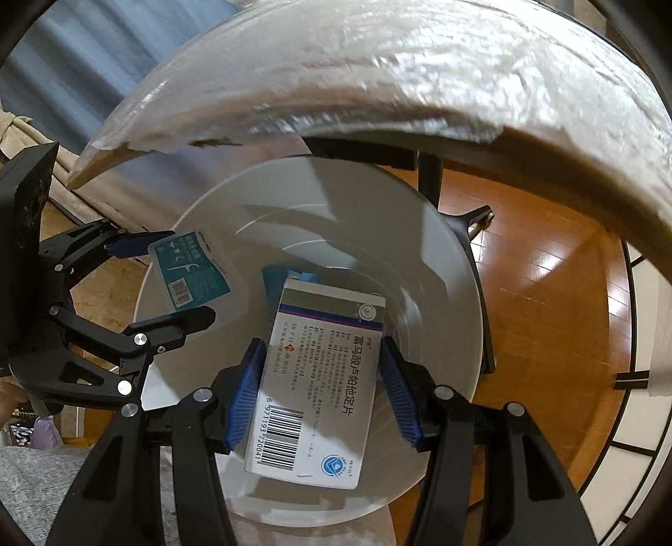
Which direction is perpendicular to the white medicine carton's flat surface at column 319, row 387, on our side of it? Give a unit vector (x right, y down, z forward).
x=0.17, y=-0.50, z=-0.85
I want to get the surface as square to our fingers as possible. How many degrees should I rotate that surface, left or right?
turn it 10 degrees left
